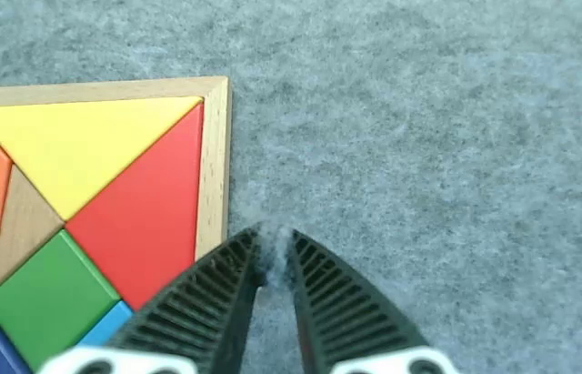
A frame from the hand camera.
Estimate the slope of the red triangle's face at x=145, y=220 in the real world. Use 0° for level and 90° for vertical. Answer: 1°
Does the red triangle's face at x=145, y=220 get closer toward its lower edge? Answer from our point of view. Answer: yes
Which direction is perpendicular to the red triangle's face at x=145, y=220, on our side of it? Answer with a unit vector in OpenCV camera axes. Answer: [-0.05, -0.25, -0.97]
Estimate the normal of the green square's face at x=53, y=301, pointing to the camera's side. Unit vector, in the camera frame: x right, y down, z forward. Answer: [-0.07, -0.25, -0.97]
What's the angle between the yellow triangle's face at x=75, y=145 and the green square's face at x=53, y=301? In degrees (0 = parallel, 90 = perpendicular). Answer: 1°
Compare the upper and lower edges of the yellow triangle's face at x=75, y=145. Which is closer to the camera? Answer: the lower edge
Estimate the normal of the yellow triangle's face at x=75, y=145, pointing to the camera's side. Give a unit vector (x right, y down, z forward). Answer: [-0.06, -0.27, -0.96]
